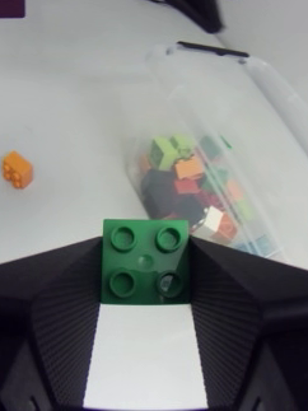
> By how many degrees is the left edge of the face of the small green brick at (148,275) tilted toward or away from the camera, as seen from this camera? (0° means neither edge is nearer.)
Toward the camera by 2 degrees.
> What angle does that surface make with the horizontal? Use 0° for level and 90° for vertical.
29 degrees.
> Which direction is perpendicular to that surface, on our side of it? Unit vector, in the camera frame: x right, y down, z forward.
[0.06, -0.12, -0.99]
